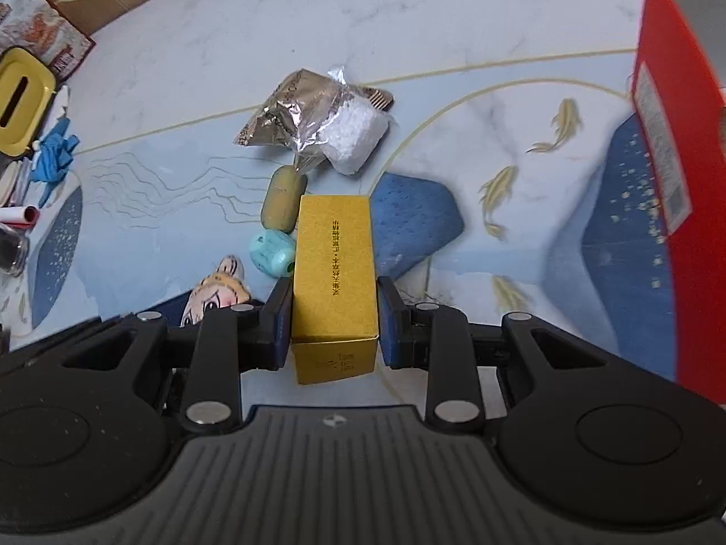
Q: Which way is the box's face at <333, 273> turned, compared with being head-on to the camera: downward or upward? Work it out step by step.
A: Normal (right, down, forward): [0.05, -0.58, -0.81]
Result: Up
